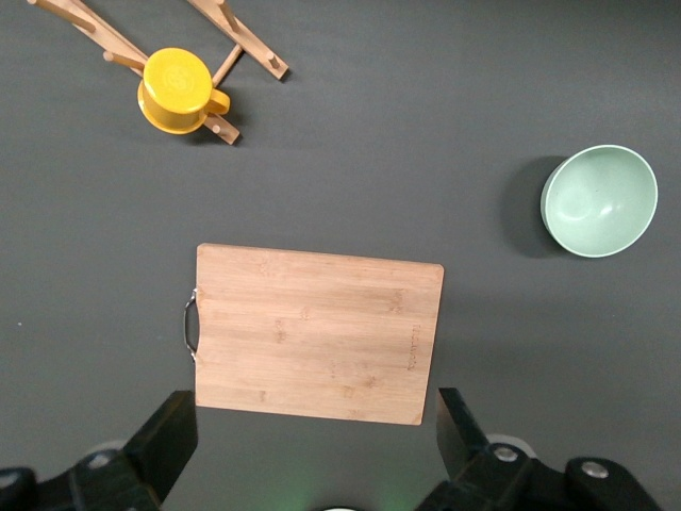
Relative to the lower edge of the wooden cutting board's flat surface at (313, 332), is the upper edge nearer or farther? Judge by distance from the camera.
Nearer
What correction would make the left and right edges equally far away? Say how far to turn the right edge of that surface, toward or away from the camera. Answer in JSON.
{"turn": "away", "degrees": 5}
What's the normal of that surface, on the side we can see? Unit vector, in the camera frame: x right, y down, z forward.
x=-0.02, y=0.20, z=-0.98
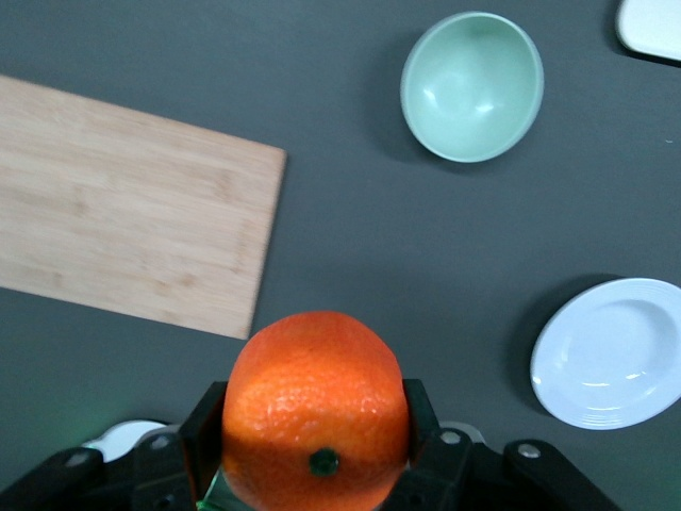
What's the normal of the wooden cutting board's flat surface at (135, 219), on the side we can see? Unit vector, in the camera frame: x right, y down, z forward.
x=0.01, y=0.30, z=-0.95
